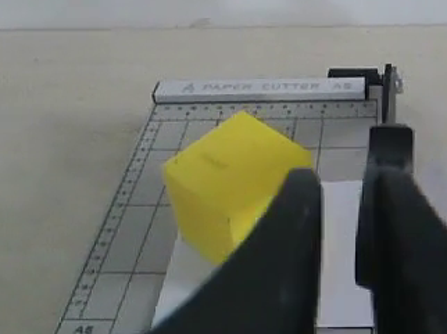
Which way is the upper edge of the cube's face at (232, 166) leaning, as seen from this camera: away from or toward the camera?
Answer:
Away
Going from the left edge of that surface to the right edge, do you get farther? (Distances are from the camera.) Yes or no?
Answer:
No
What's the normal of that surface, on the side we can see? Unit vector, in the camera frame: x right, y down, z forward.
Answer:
[-0.16, -0.69, -0.71]
